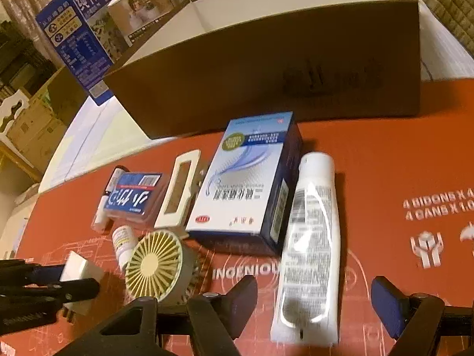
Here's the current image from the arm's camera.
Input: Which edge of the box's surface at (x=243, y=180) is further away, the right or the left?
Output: the left edge
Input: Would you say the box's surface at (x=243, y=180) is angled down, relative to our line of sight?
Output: no
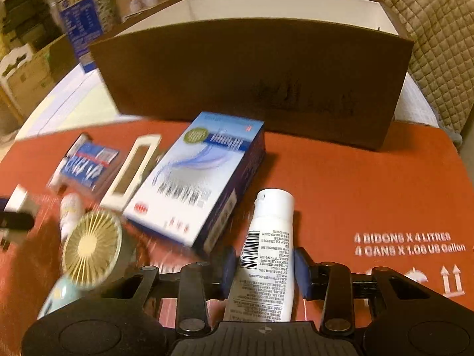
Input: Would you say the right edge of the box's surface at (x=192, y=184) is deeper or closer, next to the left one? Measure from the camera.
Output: closer
